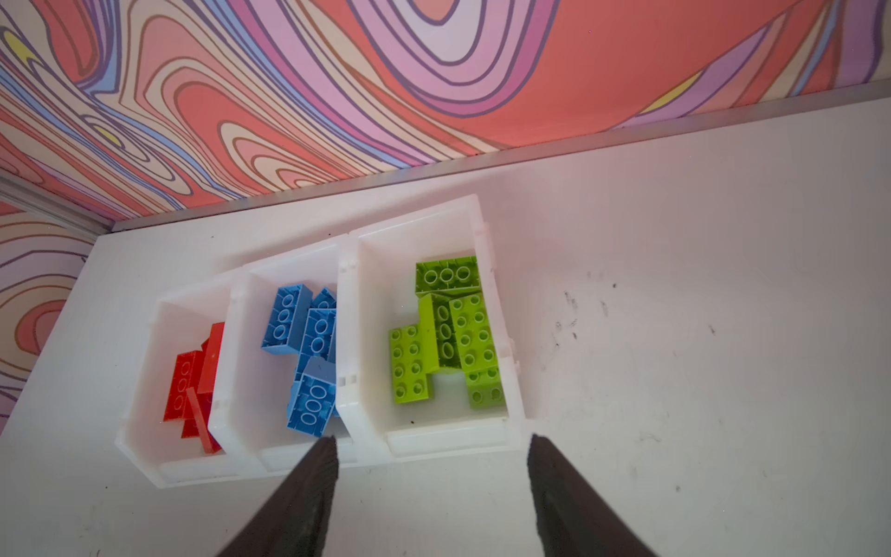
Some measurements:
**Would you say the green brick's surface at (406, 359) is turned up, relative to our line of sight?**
Yes

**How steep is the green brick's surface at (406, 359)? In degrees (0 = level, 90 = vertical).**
2°

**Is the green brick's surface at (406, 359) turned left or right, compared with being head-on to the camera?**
Left

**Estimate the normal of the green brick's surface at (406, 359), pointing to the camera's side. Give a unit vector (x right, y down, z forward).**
x=-0.24, y=-0.38, z=-0.90

